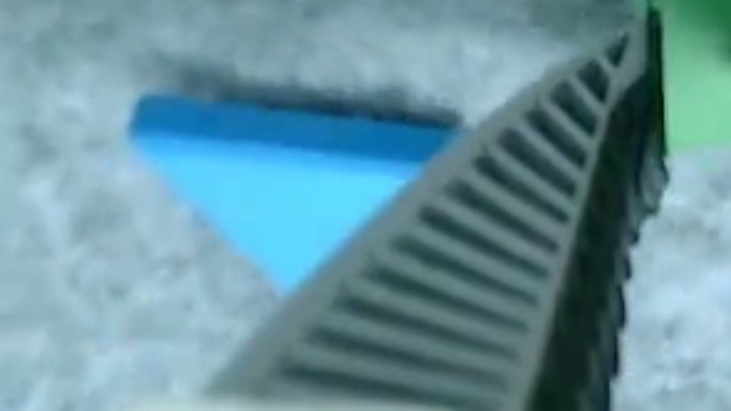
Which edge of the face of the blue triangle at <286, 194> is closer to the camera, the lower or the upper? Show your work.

Normal (right, down, forward): x=-0.06, y=0.67, z=-0.74
Result: the upper edge

